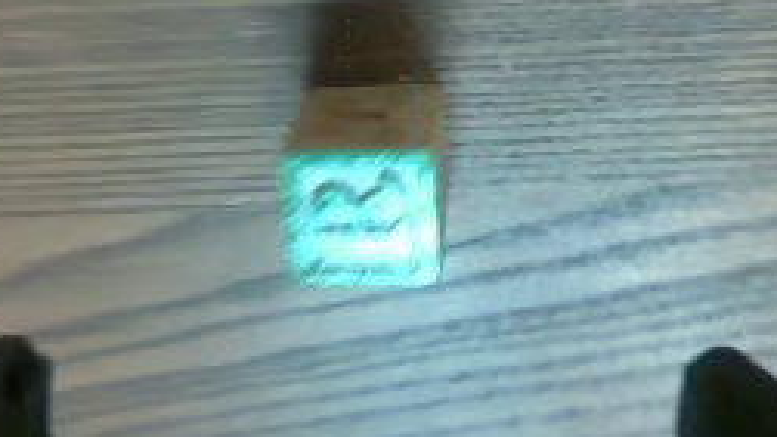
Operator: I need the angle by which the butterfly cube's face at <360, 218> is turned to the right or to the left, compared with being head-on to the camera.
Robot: Left by 13°.
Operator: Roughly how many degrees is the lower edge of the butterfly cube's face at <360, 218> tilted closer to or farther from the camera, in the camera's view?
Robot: Farther by 31°.
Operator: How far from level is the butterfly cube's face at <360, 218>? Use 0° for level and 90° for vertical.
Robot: 5°.
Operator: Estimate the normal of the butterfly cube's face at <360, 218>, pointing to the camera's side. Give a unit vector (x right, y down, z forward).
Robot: (-0.16, 0.50, -0.85)
